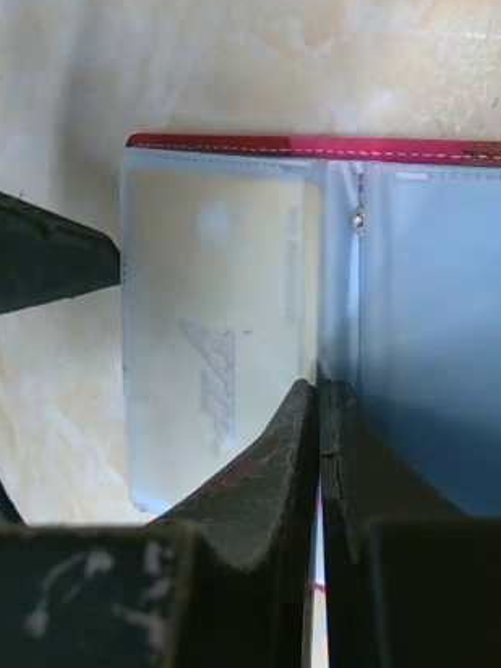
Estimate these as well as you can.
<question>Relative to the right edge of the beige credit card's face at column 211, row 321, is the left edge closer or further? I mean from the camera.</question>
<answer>further</answer>
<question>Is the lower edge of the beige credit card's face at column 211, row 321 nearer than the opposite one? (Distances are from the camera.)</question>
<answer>no</answer>
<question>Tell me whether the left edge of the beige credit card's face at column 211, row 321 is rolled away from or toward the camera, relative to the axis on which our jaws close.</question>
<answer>away</answer>
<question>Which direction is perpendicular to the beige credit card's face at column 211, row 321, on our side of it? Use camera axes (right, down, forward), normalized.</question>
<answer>(-0.66, 0.21, -0.73)</answer>
